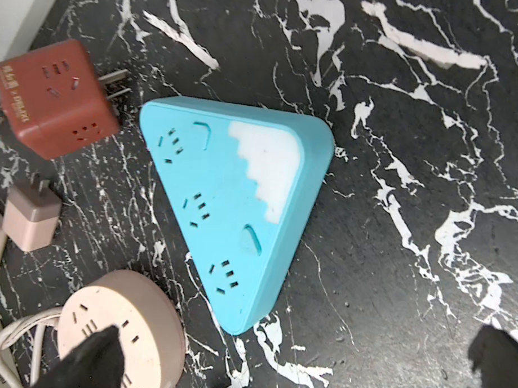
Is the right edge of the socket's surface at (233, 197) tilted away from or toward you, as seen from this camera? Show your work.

Normal (right, down, forward): (-0.63, 0.25, -0.73)
Result: Toward

